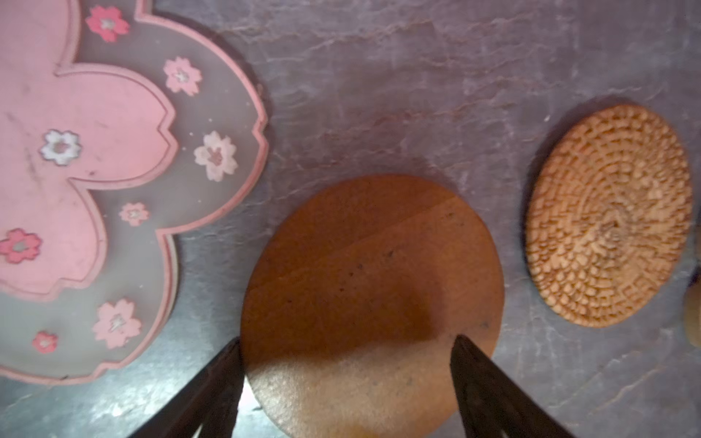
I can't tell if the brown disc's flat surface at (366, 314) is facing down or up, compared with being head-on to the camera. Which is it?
Down.
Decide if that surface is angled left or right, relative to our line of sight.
Right.
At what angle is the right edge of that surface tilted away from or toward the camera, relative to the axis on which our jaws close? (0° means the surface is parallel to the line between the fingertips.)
Away from the camera by 11°.
